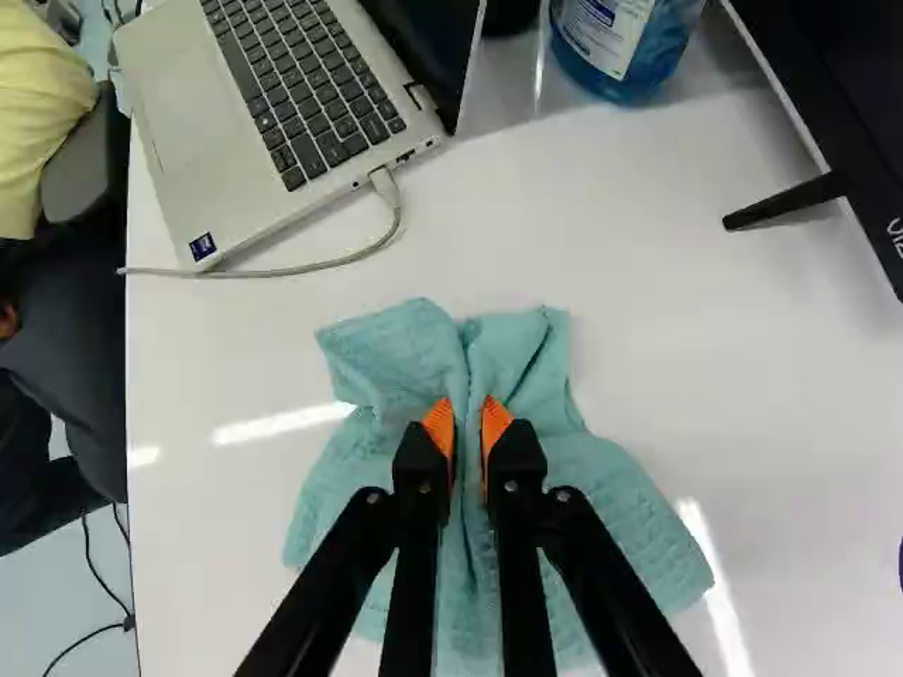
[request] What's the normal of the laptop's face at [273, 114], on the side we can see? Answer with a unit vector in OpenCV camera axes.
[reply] x=-0.13, y=-0.25, z=-0.96
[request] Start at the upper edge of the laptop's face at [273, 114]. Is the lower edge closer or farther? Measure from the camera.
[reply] Closer
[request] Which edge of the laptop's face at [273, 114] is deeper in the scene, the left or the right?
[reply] The left edge
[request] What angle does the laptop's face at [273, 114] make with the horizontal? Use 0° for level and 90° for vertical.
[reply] 1 degree
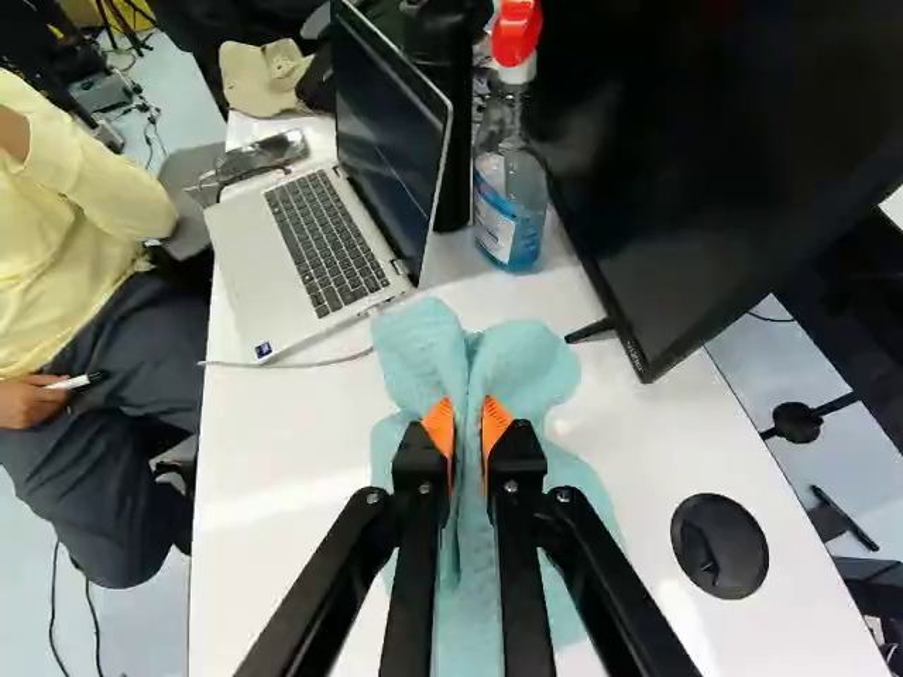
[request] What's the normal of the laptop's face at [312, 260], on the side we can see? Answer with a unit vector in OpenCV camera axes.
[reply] x=-0.08, y=-0.46, z=-0.89
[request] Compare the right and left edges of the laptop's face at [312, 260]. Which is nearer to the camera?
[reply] The right edge
